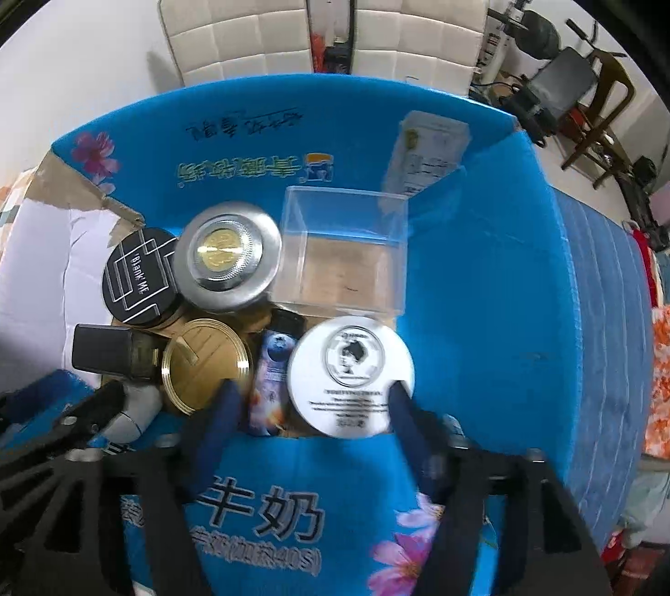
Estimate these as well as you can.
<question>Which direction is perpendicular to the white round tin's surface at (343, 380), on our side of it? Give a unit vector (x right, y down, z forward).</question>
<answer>[0.00, -0.26, -0.97]</answer>
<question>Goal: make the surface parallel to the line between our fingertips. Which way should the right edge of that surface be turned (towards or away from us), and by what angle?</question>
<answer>turn it 5° away from us</answer>
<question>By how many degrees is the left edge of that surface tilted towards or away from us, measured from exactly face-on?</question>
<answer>2° towards</answer>
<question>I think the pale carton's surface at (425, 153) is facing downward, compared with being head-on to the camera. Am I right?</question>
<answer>yes</answer>
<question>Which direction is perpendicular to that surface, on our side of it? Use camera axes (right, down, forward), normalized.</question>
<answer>[-0.09, 0.83, -0.55]</answer>
